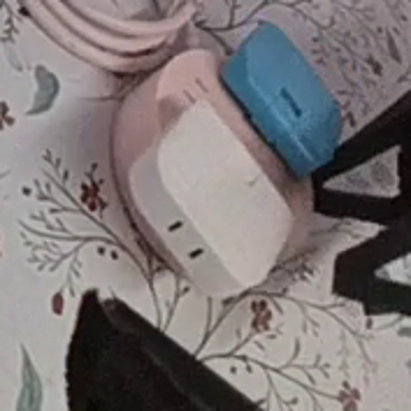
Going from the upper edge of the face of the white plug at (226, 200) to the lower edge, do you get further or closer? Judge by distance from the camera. closer
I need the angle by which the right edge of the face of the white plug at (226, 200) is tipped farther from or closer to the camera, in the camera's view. 51° farther
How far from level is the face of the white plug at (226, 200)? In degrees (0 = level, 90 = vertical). 11°
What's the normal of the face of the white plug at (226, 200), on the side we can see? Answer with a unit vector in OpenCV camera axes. [0.75, -0.21, -0.63]
